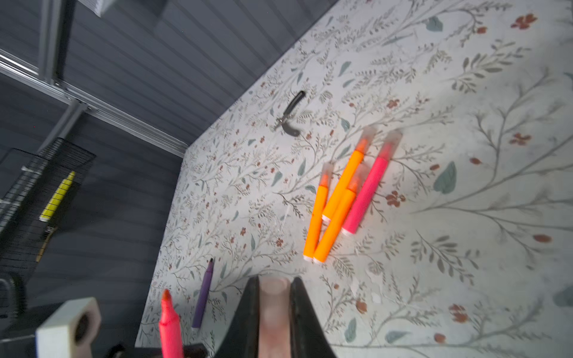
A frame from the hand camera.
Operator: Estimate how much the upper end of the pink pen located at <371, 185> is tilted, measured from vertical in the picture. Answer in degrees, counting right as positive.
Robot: 27
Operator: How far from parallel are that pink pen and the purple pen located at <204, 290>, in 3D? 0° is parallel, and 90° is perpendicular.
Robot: 28°
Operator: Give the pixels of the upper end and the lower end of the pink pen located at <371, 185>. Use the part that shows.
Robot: <398, 130> and <345, 235>
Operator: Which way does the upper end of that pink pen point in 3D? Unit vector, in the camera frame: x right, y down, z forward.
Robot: (0.48, -0.87, 0.04)
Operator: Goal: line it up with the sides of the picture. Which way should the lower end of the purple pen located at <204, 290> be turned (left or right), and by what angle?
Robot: Turn it 14° right
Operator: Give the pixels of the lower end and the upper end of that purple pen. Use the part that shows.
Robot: <195, 328> and <212, 258>
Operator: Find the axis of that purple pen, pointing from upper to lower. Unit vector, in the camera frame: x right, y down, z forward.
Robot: (-0.14, 0.92, -0.38)
